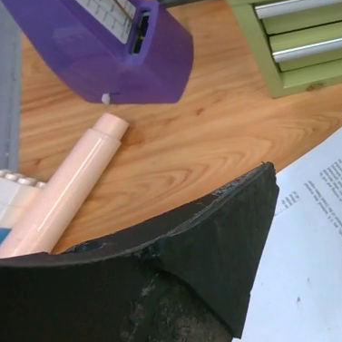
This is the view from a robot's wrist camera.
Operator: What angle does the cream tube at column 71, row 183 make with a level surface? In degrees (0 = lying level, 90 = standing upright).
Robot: 1 degree
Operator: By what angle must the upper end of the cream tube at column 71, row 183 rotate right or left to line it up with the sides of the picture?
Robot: Turn it 35 degrees left
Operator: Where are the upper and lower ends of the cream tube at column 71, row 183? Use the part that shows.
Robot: column 116, row 116 and column 16, row 261
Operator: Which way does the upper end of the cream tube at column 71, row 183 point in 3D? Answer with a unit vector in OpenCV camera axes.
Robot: x=0.44, y=-0.89, z=0.10
